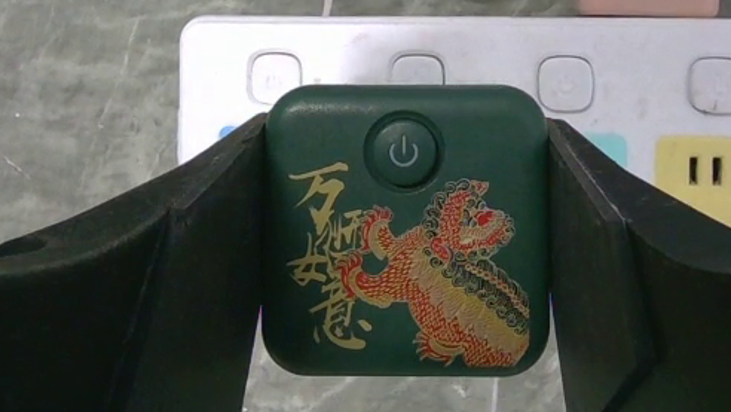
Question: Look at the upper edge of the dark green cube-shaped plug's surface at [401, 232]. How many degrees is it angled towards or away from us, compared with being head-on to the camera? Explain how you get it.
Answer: Normal (right, down, forward): x=-0.14, y=0.09, z=-0.99
Result: 7 degrees towards us

